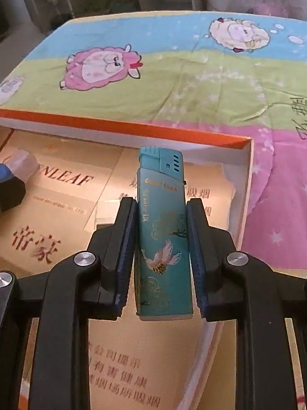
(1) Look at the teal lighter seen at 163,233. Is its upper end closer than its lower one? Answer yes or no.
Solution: No.
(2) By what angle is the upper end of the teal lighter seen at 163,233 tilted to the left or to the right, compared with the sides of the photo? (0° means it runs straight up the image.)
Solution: 3 degrees to the left.
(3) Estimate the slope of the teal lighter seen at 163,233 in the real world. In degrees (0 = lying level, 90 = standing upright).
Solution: 8 degrees.
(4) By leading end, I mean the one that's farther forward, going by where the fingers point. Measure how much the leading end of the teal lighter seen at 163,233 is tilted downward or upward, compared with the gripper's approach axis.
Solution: 40 degrees upward.
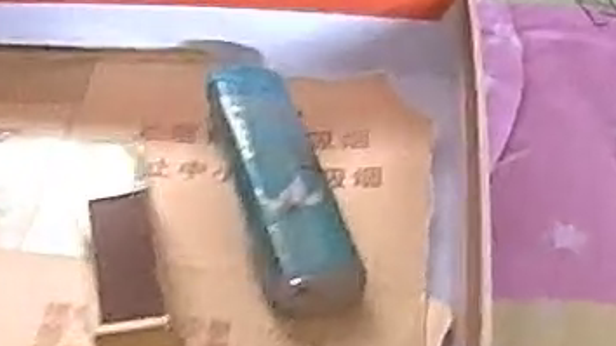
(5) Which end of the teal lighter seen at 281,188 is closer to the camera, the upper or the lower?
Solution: The lower end.
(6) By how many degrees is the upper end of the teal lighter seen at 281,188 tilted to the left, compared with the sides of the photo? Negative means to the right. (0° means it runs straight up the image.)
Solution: 20
